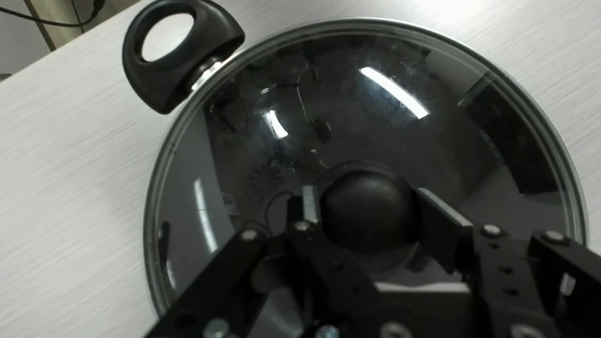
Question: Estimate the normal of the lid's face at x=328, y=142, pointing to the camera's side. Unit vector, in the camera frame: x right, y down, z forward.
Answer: [-0.07, -0.16, -0.98]

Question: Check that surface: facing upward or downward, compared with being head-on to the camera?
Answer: Upward

